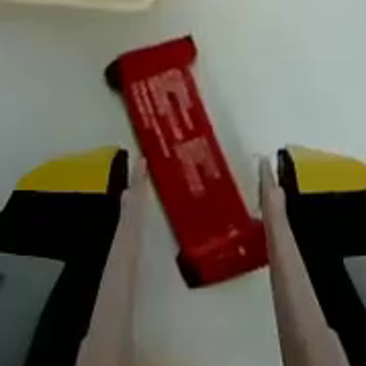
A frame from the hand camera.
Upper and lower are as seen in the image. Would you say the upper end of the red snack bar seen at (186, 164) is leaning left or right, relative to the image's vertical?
left
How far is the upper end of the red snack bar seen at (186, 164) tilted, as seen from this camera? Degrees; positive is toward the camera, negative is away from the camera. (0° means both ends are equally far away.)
3
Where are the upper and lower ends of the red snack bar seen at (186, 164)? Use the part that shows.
(142, 47) and (235, 277)
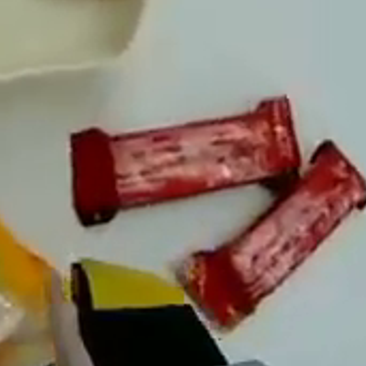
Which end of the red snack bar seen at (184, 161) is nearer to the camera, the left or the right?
left
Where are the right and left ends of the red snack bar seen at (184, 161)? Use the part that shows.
(297, 139) and (70, 179)
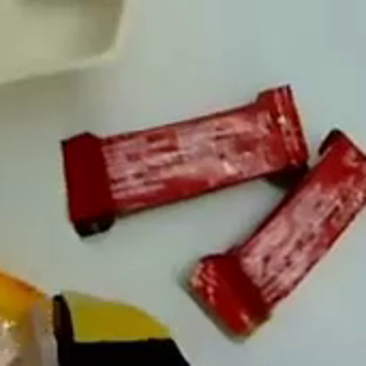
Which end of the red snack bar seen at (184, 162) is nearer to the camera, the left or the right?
left
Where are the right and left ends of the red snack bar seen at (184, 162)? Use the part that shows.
(302, 126) and (63, 193)
